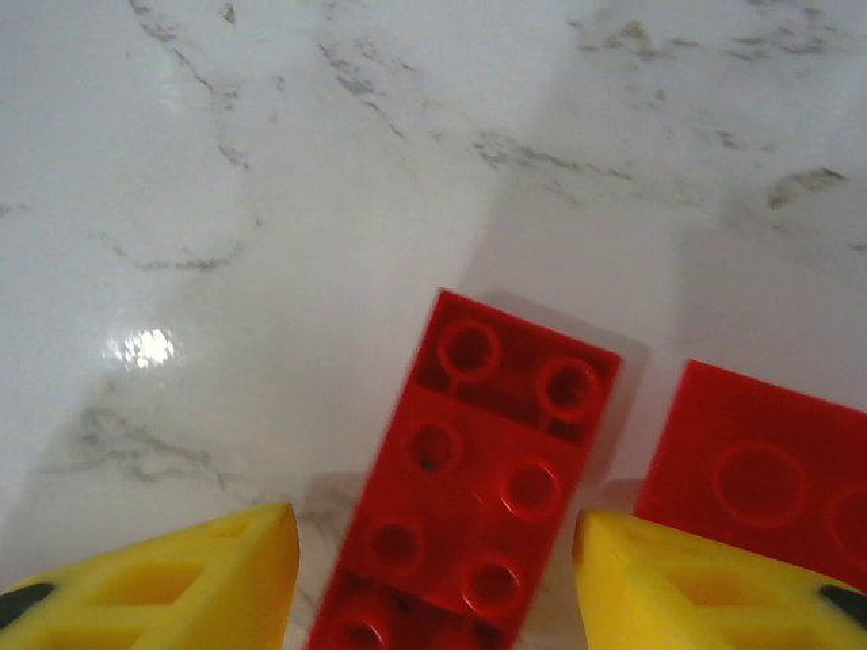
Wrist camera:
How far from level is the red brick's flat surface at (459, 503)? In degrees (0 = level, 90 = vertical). 1°
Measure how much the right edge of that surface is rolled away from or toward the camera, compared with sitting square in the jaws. 2° toward
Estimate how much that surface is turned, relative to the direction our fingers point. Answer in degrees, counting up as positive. 24
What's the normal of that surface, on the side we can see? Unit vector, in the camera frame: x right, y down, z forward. x=-0.04, y=0.00, z=-1.00
